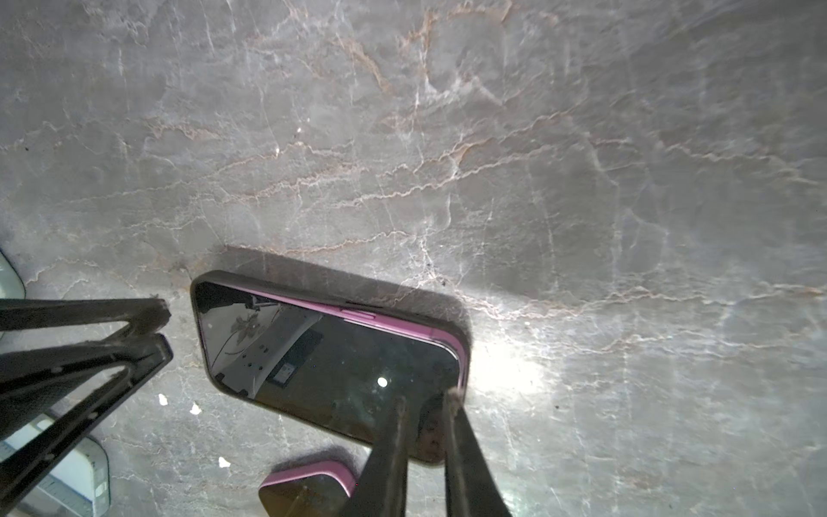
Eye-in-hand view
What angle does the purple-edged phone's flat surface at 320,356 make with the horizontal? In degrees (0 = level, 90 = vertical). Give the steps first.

Normal (right, down, forward): (-0.29, 0.30, -0.91)
Up: (-0.28, 0.24, -0.93)
Result: 4 deg

